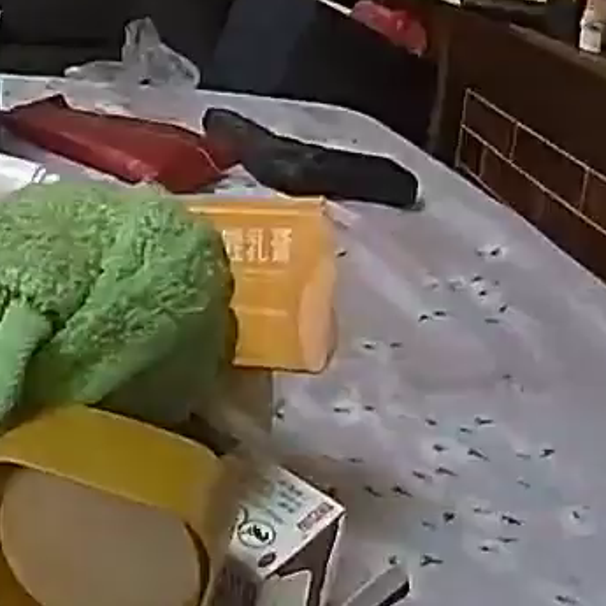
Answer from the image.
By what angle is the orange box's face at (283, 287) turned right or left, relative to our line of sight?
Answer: Left by 8 degrees
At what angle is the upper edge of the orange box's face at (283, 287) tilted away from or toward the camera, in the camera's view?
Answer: Away from the camera by 7 degrees
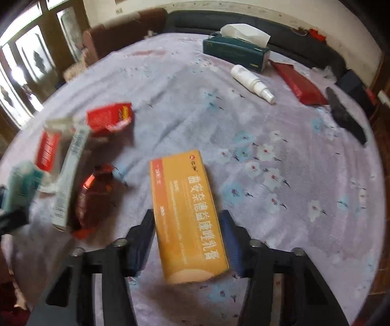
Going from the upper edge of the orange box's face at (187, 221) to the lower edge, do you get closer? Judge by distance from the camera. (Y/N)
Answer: Y
